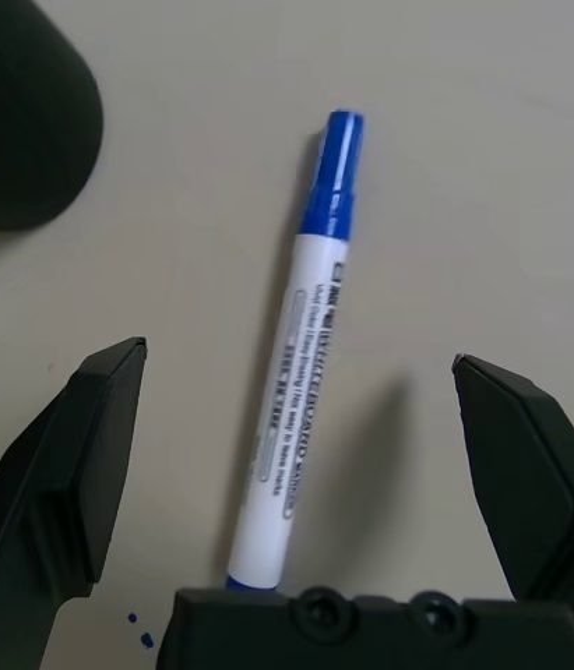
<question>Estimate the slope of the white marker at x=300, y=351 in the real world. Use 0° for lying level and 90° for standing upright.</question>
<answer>0°</answer>
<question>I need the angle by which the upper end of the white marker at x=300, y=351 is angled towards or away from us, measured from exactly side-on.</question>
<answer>6° towards us</answer>
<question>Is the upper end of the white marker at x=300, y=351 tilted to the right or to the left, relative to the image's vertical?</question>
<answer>To the right</answer>
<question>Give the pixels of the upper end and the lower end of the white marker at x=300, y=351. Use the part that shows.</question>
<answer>x=347, y=111 and x=252, y=592</answer>
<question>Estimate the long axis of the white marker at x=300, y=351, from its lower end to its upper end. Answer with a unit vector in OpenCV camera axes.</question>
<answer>[0.19, -0.98, -0.06]</answer>
